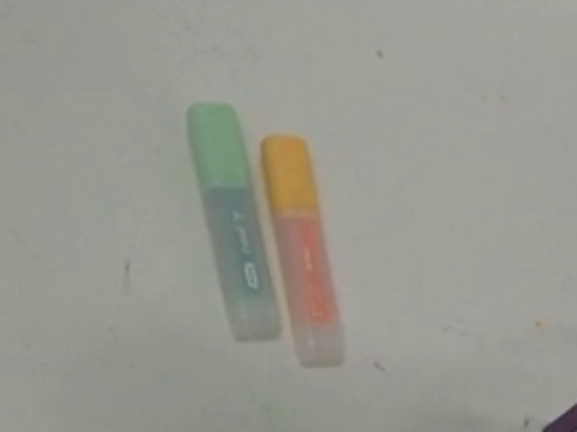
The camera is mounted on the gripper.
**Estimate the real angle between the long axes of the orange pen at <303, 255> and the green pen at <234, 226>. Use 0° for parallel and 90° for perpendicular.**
2 degrees.

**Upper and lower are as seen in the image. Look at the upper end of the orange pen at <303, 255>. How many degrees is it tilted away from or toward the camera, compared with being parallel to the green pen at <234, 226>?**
Toward by 1 degree.

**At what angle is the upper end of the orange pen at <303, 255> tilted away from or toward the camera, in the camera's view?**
Away by 19 degrees.

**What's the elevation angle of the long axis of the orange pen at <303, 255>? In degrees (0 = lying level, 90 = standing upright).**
5 degrees.

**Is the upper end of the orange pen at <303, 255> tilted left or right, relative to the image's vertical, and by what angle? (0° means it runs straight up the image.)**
Left by 11 degrees.

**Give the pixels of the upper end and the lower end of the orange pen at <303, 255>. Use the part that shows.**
<281, 135> and <324, 367>

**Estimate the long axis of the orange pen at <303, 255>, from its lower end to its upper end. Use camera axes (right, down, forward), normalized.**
[-0.15, -0.92, 0.36]

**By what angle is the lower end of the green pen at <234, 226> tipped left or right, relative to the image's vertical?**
Right by 13 degrees.

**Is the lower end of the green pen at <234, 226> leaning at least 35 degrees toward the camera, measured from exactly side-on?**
No.

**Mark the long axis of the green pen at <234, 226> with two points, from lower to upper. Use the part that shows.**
<259, 341> and <206, 102>

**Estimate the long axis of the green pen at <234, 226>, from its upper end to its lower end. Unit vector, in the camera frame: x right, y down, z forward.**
[0.18, 0.91, -0.37]

